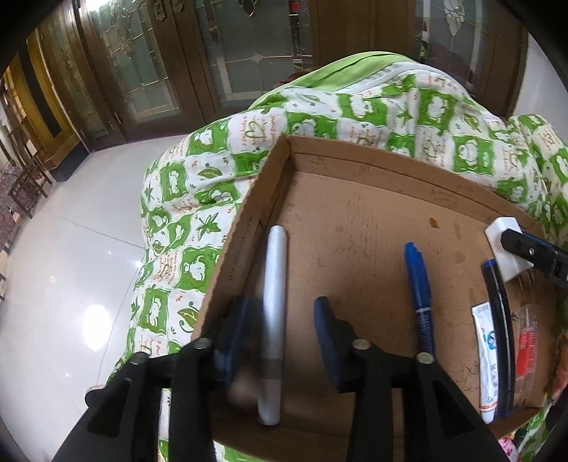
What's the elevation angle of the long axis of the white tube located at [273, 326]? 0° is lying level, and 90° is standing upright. 1°.
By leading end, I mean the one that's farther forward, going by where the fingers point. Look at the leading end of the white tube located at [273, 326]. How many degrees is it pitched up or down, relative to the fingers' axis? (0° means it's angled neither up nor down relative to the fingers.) Up by 46°.
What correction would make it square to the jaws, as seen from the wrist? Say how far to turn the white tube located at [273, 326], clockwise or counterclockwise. Turn it counterclockwise by 2°.
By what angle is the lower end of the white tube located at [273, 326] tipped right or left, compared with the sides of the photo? Left by 2°.
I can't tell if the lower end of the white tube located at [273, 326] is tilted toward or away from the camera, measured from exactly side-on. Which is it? Toward.
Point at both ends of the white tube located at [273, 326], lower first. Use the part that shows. [269, 425] and [277, 225]
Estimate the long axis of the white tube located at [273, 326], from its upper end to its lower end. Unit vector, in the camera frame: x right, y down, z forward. (-0.02, 0.85, -0.53)
